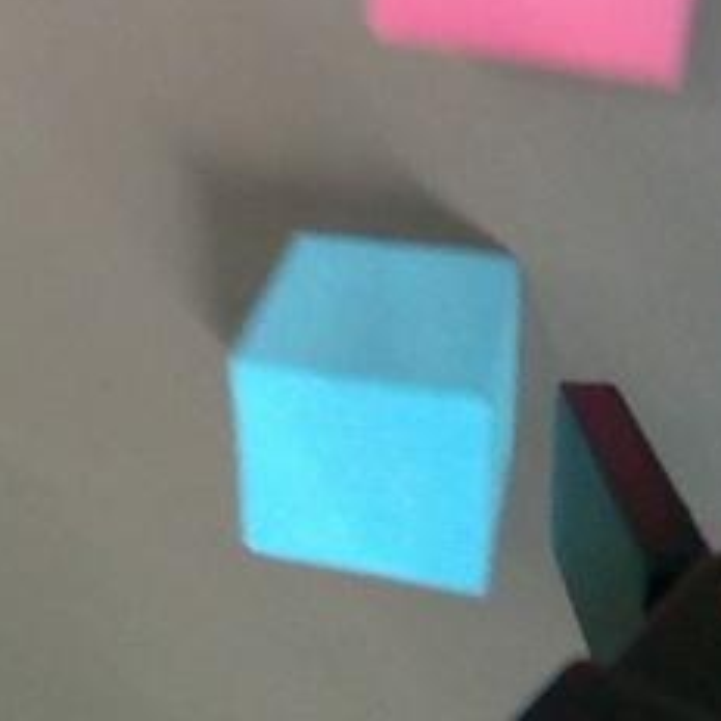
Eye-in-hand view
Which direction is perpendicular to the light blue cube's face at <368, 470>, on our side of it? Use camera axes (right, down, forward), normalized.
x=-0.21, y=0.59, z=-0.78
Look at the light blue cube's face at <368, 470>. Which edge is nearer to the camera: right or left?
the right edge
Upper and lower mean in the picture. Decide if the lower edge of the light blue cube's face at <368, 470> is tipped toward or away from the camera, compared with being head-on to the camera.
away from the camera
